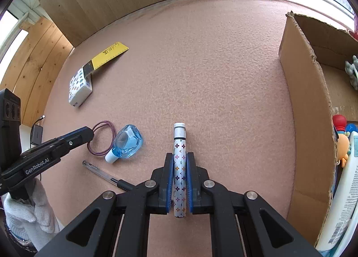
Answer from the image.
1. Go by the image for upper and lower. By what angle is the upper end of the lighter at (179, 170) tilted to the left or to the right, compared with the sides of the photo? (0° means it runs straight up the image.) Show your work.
Ends: upper (180, 122); lower (179, 218)
Result: right by 1 degree
